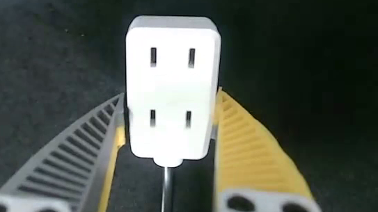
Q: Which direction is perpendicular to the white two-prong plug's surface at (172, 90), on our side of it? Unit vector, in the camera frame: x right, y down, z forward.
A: x=0.04, y=0.52, z=-0.85
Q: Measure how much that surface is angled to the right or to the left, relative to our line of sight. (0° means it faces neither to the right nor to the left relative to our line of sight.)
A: 0 deg
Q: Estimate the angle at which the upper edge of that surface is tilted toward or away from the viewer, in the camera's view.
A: toward by 28 deg
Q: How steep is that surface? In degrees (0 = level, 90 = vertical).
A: 2 deg
